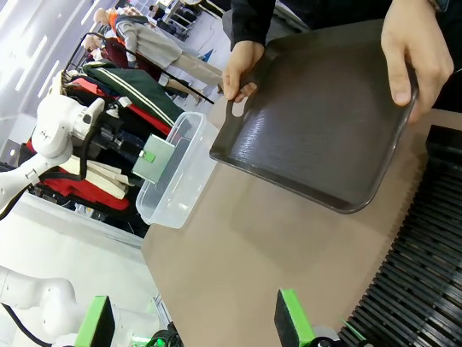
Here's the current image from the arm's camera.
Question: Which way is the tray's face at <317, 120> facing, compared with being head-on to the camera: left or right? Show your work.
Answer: Normal (right, down, forward): (-0.78, -0.40, -0.48)
Result: Left

